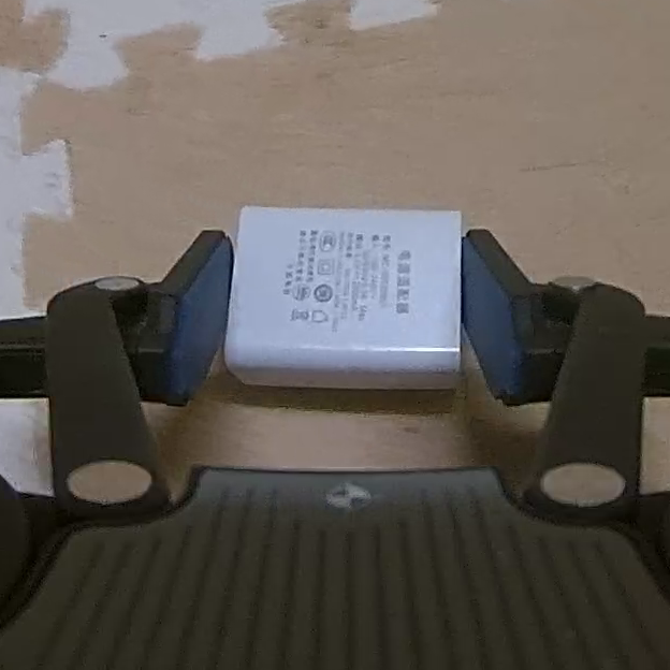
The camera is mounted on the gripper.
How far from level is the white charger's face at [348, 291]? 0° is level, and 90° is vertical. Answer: 3 degrees
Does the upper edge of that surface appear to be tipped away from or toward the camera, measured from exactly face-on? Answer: away from the camera
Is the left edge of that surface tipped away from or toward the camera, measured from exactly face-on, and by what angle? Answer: 1 degree away from the camera
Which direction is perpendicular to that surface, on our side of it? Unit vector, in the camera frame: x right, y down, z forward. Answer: (-0.03, -0.36, -0.93)
